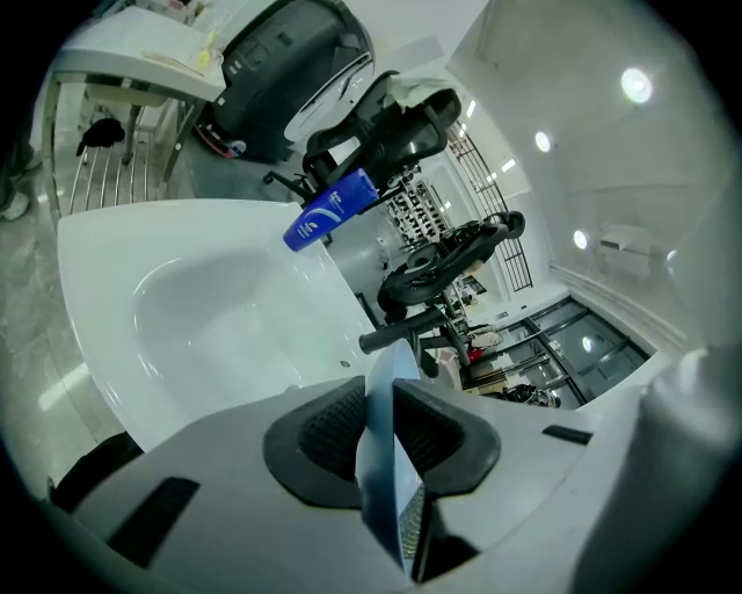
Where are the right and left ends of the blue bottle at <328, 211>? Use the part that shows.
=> <371, 180> and <287, 245>
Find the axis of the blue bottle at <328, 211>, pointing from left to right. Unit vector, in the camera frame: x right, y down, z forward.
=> [0.83, -0.39, -0.41]
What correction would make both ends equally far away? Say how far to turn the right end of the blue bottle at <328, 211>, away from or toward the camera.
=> turn it away from the camera by 23°
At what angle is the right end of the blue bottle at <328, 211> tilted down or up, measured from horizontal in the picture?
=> up by 38°
